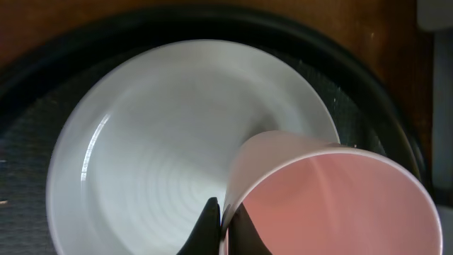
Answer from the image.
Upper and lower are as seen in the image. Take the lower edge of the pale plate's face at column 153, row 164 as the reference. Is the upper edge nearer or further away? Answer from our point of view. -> nearer
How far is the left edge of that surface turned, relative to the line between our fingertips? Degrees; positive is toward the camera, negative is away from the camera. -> 14
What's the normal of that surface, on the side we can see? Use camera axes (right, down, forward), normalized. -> x=0.24, y=0.09, z=-0.97
